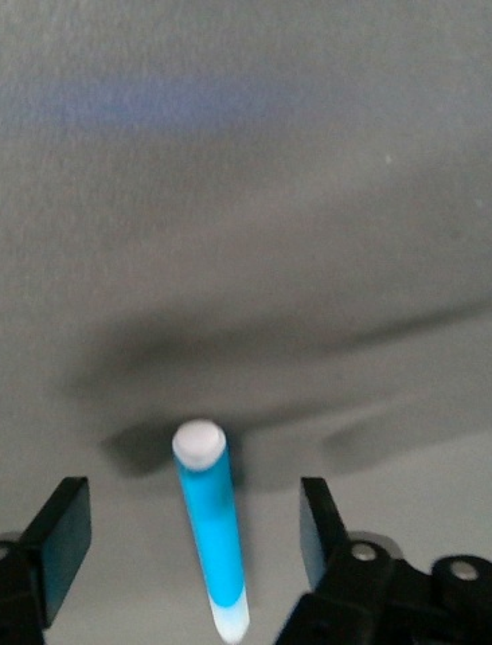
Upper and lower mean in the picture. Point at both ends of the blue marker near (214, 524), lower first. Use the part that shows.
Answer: (234, 643) and (197, 420)
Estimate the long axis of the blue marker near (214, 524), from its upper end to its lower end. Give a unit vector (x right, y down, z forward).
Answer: (0.06, 0.80, 0.60)
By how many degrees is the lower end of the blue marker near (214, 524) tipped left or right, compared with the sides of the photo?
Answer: 10° right
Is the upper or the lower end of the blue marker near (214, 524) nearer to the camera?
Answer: upper
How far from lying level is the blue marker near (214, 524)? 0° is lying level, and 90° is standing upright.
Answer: 2°
